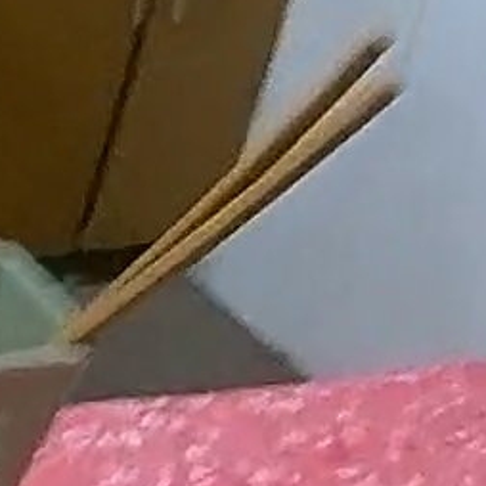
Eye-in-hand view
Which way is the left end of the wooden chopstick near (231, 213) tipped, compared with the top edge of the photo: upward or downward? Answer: downward
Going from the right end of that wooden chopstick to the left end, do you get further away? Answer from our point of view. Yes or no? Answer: yes
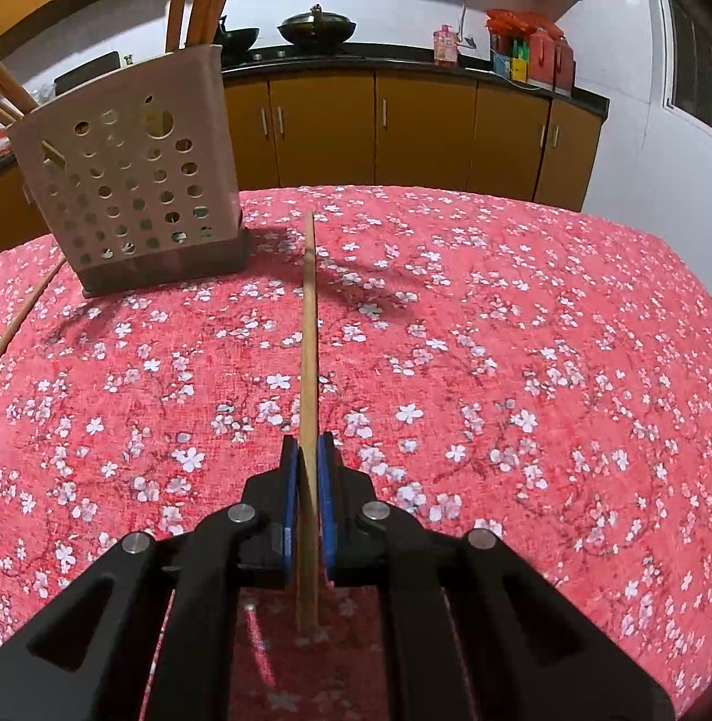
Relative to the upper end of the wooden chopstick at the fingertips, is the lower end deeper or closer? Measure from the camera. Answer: closer
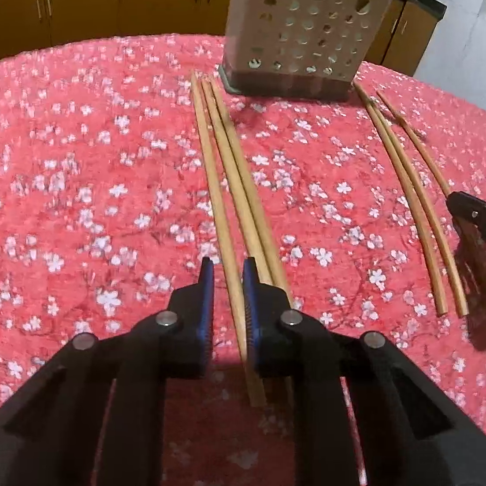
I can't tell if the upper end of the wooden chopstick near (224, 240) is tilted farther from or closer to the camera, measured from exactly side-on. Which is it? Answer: farther from the camera
